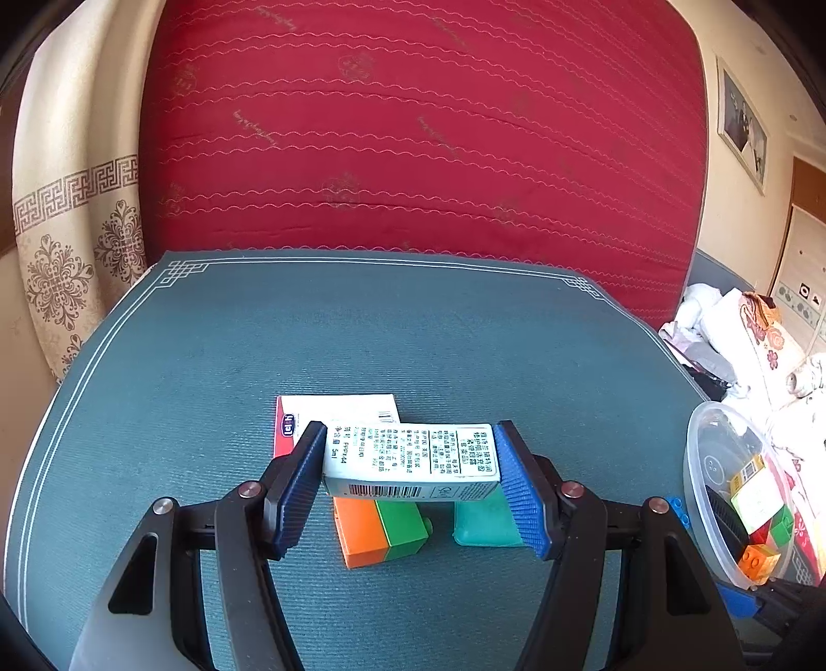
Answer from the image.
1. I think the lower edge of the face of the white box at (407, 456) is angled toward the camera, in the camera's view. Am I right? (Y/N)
Y
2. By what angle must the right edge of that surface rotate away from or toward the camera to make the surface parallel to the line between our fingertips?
turn it toward the camera by 2°
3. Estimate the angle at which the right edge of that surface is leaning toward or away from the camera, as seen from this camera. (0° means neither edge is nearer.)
away by 3°
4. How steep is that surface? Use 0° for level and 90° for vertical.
8°
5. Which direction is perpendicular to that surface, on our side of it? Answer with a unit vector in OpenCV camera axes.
x=0.05, y=-0.77, z=-0.63
